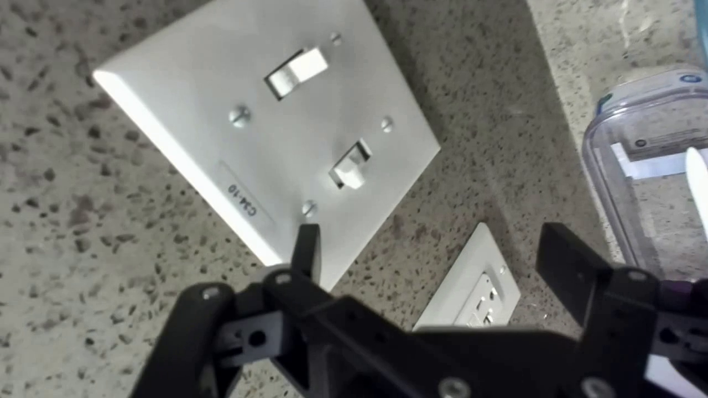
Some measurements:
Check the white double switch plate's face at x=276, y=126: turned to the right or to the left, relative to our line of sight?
To the right
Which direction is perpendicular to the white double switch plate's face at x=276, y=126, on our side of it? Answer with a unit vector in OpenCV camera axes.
x=0.66, y=0.00, z=-0.75
